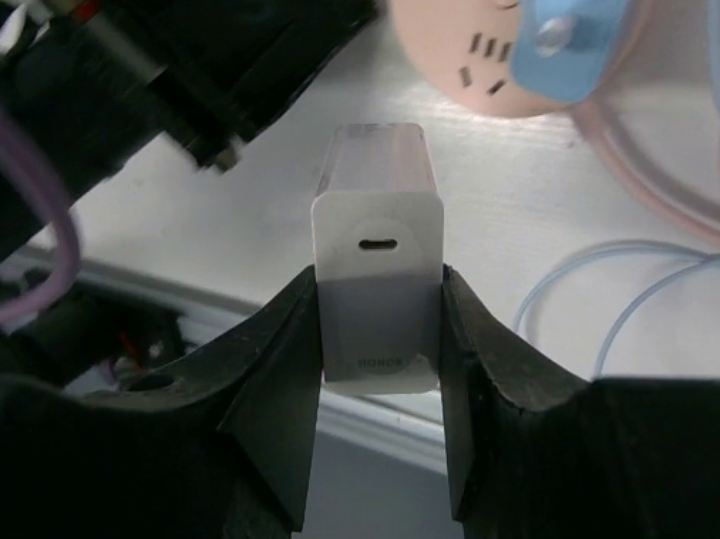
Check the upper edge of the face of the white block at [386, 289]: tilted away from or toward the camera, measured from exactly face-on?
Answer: toward
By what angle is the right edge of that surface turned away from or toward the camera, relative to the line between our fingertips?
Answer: 2° away
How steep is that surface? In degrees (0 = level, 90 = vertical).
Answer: 28°
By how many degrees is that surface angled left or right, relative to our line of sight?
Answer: 0°
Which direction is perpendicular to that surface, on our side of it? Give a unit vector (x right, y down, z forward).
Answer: [-0.05, 0.48, -0.87]
